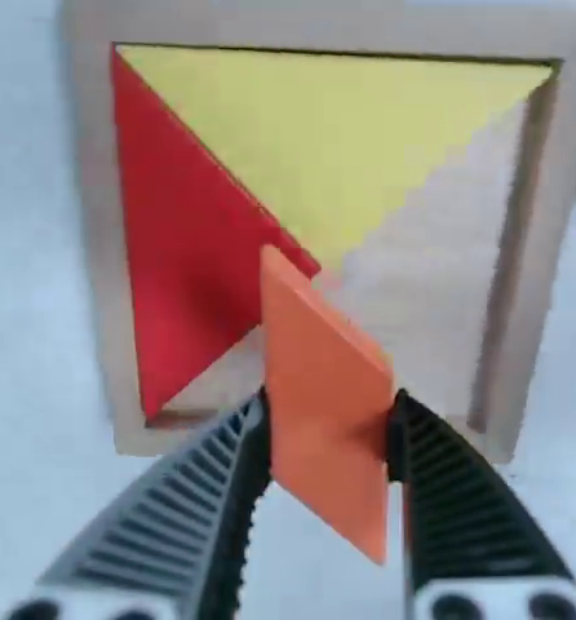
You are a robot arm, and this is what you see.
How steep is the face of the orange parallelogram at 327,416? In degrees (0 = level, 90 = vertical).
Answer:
4 deg
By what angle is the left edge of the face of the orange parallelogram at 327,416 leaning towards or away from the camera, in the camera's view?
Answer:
2 deg away from the camera
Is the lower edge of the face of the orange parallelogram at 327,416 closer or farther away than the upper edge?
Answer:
farther away
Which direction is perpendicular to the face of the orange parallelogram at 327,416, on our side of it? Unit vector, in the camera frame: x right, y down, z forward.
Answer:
x=-0.08, y=0.41, z=-0.91
